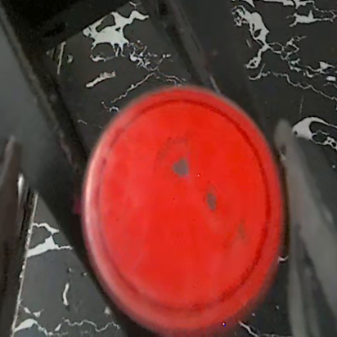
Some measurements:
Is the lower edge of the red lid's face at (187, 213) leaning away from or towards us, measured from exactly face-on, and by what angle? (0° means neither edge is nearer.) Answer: 3° towards us
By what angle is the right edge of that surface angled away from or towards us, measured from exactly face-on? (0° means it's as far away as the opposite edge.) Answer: 4° towards us
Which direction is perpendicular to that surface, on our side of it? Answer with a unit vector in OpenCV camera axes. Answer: [-0.09, -0.12, -0.99]
